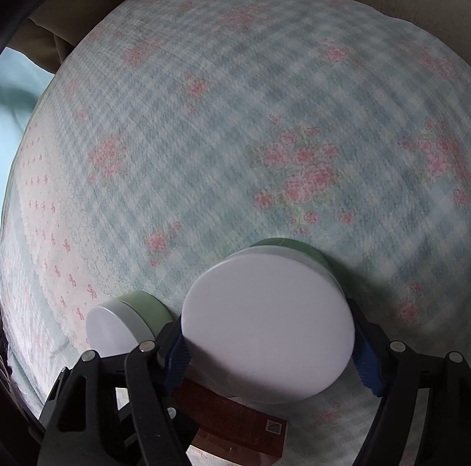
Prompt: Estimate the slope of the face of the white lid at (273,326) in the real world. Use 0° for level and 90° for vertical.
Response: 2 deg

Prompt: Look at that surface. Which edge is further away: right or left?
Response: The left edge

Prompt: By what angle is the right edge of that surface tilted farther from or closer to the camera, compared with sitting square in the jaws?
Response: Closer to the camera by 9 deg

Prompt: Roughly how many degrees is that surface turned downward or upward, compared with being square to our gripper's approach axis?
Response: Upward by 8 deg

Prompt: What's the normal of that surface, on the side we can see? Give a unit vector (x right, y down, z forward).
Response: (-0.31, 0.06, -0.95)

